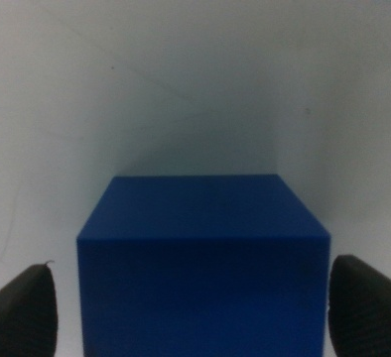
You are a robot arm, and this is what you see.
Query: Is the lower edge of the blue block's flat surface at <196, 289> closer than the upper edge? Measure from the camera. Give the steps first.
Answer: Normal (right, down, forward): (0.07, 0.22, -0.97)
Result: No.
